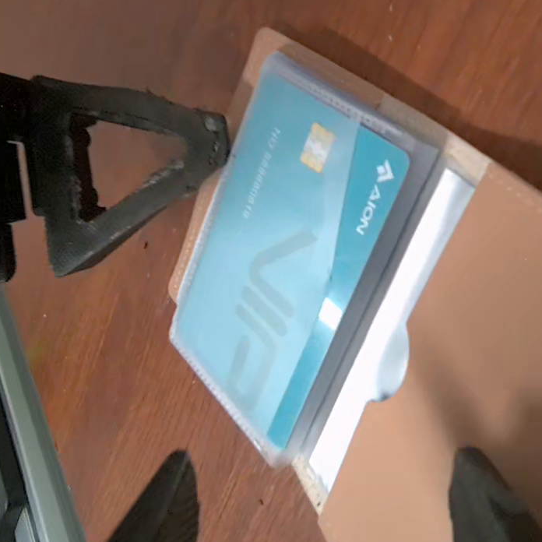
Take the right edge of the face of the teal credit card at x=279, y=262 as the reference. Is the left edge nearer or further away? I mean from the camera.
Further away.
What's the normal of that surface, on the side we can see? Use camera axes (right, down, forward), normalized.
x=-0.73, y=0.08, z=-0.68
